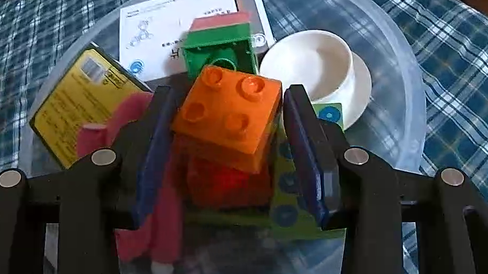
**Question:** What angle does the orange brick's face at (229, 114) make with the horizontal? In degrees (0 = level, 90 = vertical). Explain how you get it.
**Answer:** Normal (right, down, forward): x=-0.02, y=-0.33, z=-0.94
Up: x=-0.23, y=-0.47, z=-0.85
Result: 16 degrees

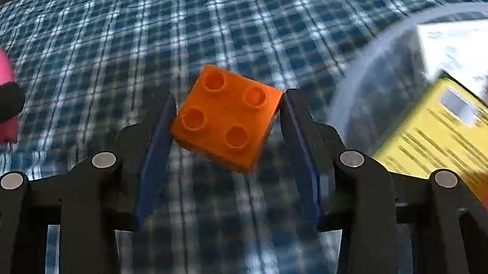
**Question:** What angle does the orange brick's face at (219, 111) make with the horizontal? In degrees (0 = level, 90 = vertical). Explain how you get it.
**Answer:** Normal (right, down, forward): x=-0.02, y=-0.22, z=-0.97
Up: x=-0.17, y=-0.52, z=-0.84
Result: 21 degrees

